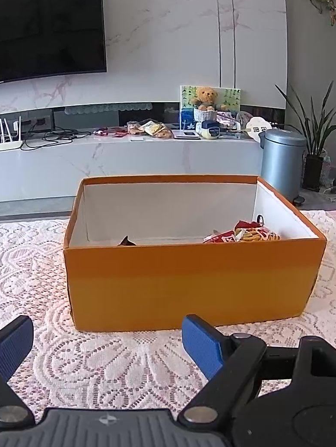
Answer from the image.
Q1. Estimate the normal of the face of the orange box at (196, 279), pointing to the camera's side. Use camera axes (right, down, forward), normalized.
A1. x=0.14, y=0.45, z=-0.88

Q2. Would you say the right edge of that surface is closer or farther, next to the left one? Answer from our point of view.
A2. Farther

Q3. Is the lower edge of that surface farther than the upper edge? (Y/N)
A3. Y

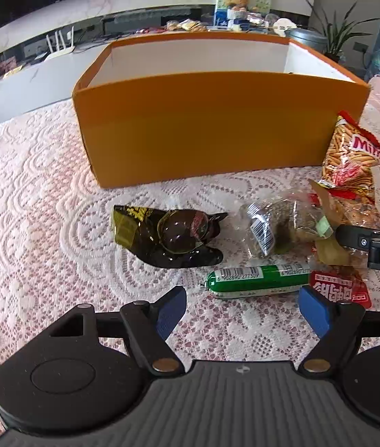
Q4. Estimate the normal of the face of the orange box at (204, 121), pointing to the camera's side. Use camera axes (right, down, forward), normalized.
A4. x=0.15, y=0.78, z=-0.61

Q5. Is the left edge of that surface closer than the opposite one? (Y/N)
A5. Y

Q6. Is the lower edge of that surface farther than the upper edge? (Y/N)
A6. Y

